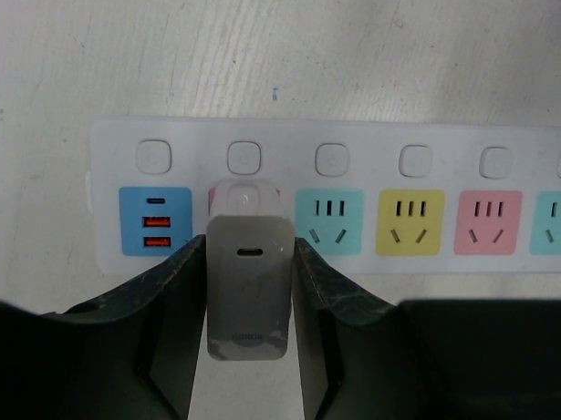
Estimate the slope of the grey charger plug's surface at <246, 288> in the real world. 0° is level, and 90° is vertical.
2°
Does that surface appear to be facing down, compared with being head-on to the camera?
Yes
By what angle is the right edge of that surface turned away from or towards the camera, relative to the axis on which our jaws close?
3° away
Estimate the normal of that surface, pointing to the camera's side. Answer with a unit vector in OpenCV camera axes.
x=0.09, y=0.19, z=-0.98
